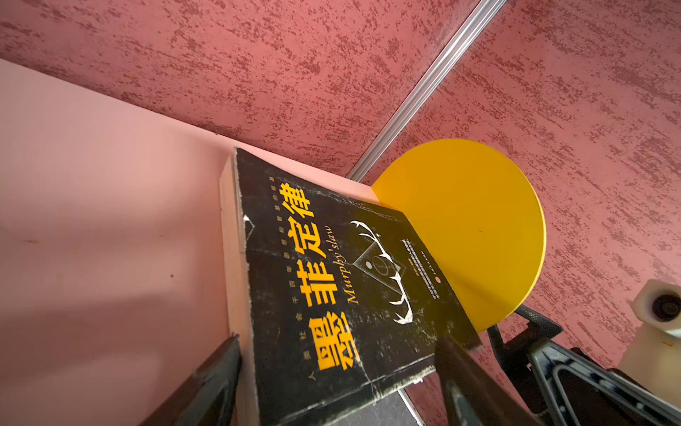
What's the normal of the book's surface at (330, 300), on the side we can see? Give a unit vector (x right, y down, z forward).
x=0.62, y=-0.61, z=-0.49

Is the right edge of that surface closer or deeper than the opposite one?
deeper

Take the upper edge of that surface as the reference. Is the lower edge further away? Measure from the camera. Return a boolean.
false

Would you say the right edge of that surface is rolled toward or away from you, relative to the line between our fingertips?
away from me

